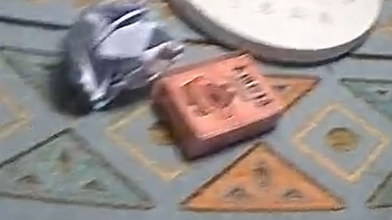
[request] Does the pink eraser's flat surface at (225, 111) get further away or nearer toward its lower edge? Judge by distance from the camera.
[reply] Nearer
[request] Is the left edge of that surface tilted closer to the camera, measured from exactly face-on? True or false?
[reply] True
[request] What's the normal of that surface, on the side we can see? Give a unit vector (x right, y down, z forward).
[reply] x=0.28, y=-0.57, z=-0.77
